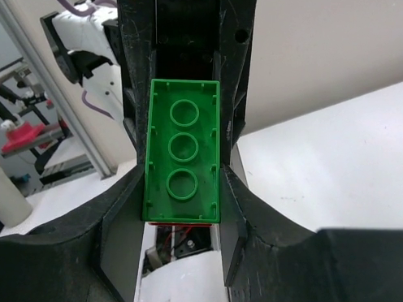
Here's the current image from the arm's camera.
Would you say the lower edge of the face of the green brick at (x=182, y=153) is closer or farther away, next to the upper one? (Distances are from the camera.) closer
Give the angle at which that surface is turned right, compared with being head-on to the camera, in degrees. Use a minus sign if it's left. 1
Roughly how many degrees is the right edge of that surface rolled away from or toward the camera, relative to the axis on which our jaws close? away by 3 deg
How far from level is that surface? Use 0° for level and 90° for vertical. 48 deg
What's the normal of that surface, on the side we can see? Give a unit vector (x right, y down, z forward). x=0.07, y=-0.27, z=-0.96
